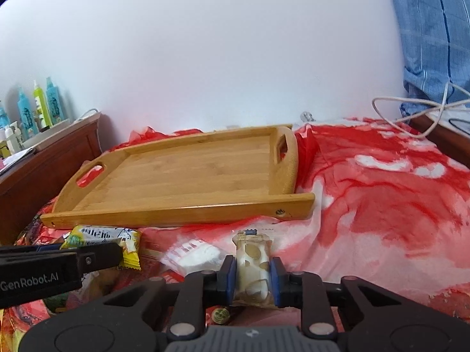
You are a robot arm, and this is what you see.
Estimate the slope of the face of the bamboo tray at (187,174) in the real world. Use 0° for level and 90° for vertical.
3 degrees
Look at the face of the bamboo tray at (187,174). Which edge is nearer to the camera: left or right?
the right edge
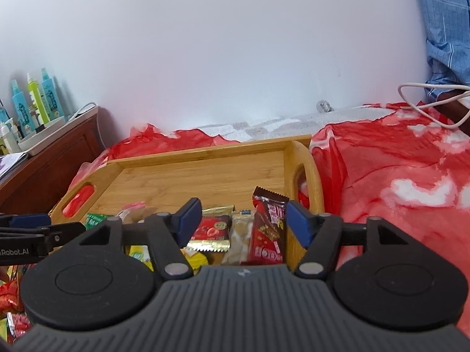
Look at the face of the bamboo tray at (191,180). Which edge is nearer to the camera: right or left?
the right edge
